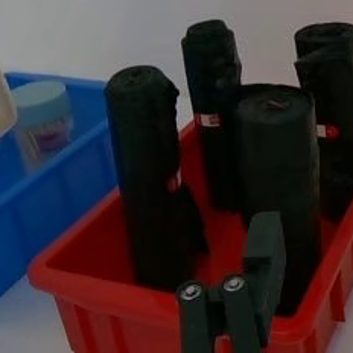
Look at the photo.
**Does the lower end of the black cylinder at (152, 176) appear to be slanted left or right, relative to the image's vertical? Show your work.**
Ends: lower (170, 291); upper (135, 66)
Result: Right.

